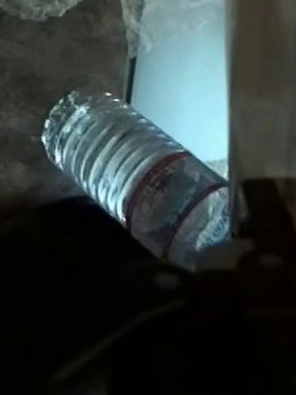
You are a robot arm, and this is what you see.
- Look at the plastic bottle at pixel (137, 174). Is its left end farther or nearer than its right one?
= farther
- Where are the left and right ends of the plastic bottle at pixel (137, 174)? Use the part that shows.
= (56, 105) and (219, 244)
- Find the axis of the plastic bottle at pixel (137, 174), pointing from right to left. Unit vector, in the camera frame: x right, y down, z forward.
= (-0.60, -0.52, 0.60)
